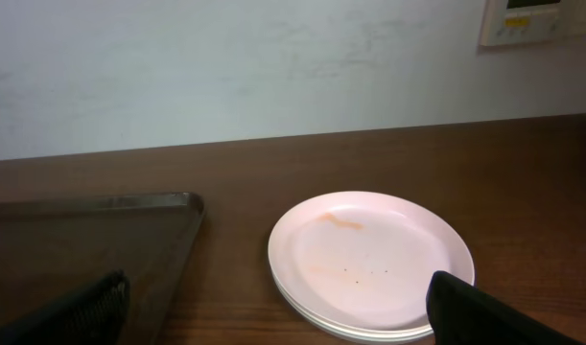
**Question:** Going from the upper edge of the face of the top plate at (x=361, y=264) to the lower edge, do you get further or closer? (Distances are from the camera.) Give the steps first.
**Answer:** Normal (right, down, forward): [-0.05, -0.86, -0.51]
Result: Closer.

